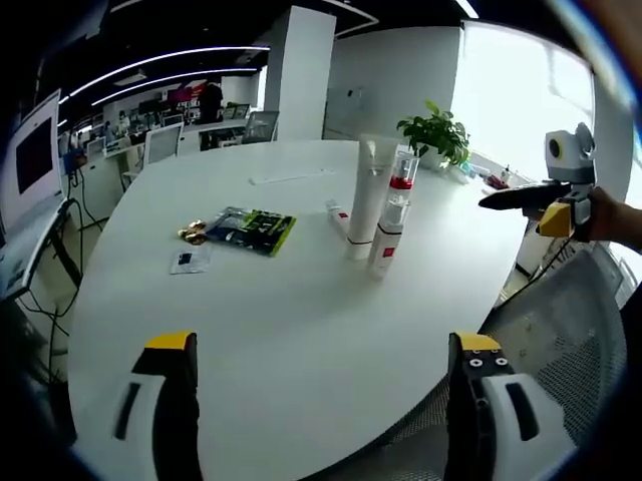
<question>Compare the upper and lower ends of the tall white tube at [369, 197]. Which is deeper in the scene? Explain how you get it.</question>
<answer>Ends: upper [381, 135]; lower [354, 259]
Axis, lower to upper (right, down, forward): x=0.10, y=-0.82, z=-0.57
Result: Lower</answer>
